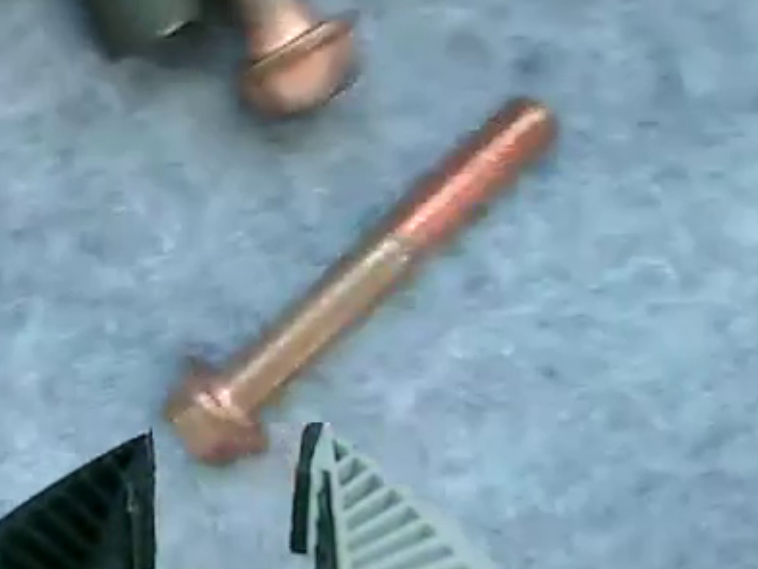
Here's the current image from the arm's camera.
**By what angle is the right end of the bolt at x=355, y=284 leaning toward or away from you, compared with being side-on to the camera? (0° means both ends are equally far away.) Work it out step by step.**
Ends: right x=545, y=105; left x=184, y=446
Axis, left to right (right, down, forward): (0.72, -0.69, -0.03)
Result: Toward me by 3 degrees

